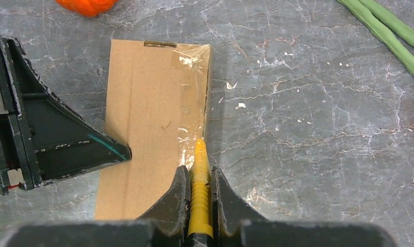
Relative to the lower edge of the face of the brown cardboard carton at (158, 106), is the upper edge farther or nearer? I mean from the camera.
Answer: Farther.
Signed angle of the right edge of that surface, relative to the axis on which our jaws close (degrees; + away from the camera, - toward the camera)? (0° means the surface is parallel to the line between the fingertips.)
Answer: -1
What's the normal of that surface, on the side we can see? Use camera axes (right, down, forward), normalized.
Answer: (-0.01, -0.08, -1.00)
